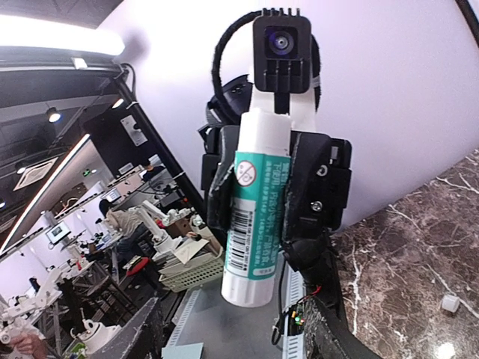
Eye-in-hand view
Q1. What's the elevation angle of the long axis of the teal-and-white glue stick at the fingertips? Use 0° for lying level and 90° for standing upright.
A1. 53°

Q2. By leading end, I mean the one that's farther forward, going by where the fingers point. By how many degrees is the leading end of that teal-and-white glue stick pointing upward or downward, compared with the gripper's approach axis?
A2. Up by 68°

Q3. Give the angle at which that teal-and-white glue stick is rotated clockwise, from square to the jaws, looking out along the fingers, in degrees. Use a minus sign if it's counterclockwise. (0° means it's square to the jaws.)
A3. 5

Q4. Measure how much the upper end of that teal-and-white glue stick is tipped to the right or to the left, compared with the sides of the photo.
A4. Right by 5°

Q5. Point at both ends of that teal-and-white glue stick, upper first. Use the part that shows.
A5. 263,109 and 247,307

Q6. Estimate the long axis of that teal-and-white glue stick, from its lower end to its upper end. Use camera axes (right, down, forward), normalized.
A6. (0.07, -1.00, -0.06)

